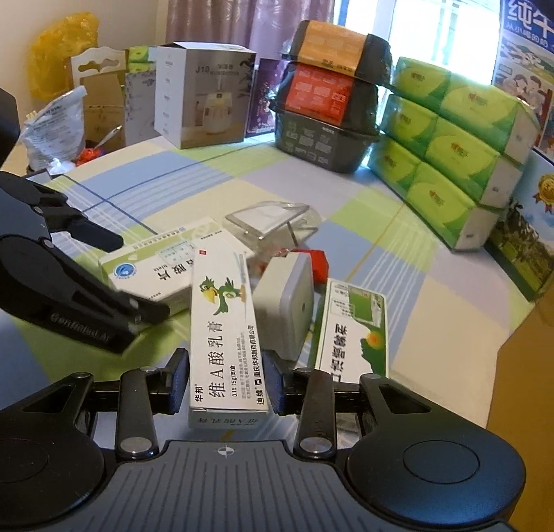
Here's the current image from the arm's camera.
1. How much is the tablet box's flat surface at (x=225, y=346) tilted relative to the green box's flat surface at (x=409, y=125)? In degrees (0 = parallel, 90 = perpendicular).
86°.
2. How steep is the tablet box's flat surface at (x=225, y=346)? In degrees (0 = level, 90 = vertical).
3°.
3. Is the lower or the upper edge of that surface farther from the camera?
Upper.
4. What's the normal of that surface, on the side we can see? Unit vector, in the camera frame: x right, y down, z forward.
(0.17, -0.73, -0.66)
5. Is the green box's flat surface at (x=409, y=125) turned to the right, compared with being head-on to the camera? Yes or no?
No.
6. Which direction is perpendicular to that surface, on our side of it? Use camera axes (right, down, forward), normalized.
(-0.93, 0.02, -0.37)
